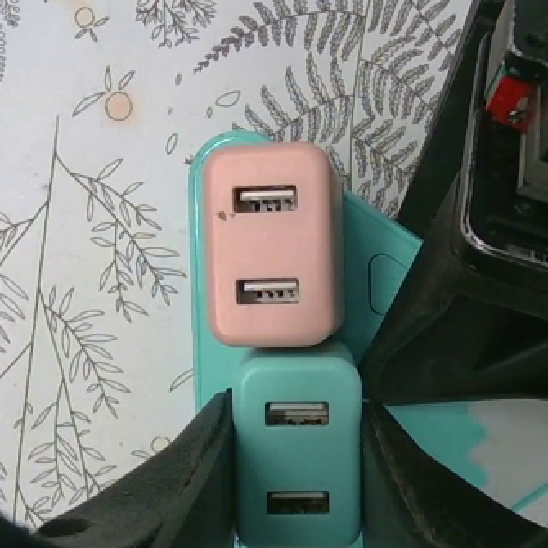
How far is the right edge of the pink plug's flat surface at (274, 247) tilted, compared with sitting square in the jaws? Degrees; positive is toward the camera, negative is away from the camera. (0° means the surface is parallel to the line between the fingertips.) -2
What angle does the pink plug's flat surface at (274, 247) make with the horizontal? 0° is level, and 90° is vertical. 5 degrees
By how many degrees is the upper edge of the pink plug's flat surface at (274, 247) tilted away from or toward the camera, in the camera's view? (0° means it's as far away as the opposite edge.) 5 degrees away from the camera
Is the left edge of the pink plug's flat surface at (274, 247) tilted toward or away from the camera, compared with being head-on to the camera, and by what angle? 1 degree away from the camera
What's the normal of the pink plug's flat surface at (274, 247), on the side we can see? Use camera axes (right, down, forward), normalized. [-0.01, -0.05, -1.00]
